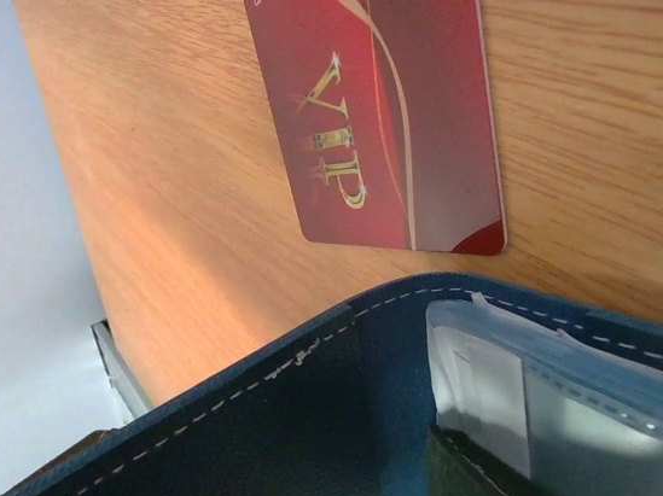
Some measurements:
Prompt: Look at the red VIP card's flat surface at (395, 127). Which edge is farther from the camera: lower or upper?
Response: Lower.

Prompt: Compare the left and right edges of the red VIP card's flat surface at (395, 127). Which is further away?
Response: Left.

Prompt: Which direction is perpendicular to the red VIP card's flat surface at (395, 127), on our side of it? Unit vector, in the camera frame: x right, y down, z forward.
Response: [-0.75, 0.33, -0.58]

